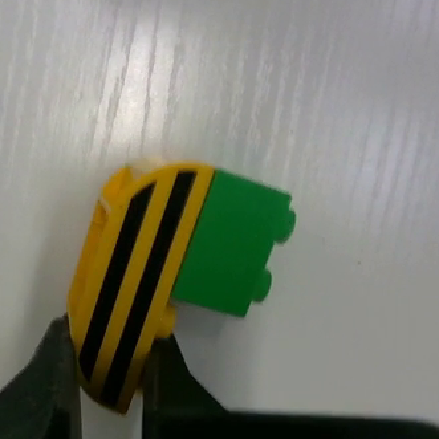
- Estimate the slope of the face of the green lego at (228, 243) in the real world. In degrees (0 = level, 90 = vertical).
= 7 degrees.
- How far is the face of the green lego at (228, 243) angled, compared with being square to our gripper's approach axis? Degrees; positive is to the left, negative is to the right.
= -9
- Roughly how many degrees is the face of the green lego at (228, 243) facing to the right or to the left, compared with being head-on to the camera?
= 16 degrees to the right.
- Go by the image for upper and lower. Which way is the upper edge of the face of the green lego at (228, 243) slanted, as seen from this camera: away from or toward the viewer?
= Toward the viewer.
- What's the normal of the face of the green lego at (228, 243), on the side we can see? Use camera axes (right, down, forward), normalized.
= x=0.26, y=0.13, z=-0.96
